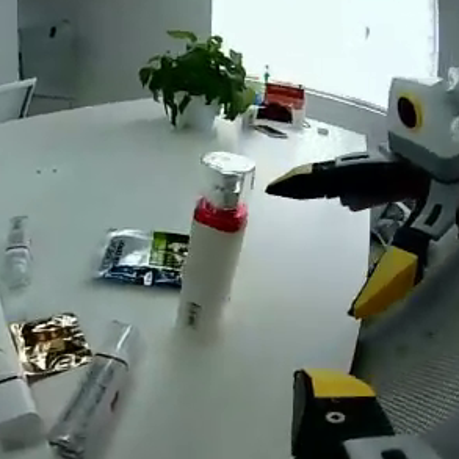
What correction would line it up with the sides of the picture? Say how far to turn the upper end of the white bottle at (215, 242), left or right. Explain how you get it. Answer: Ends: upper (229, 152); lower (195, 331)
Result: turn it 11 degrees left
